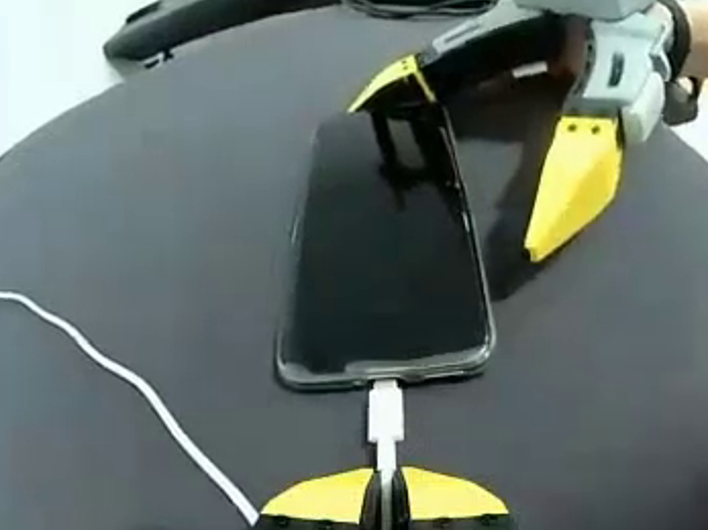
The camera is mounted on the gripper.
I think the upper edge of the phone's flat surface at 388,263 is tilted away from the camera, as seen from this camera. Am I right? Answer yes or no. Yes.
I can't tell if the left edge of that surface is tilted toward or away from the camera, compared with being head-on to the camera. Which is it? Away from the camera.
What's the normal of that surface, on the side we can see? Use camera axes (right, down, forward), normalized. (-0.24, -0.63, -0.73)
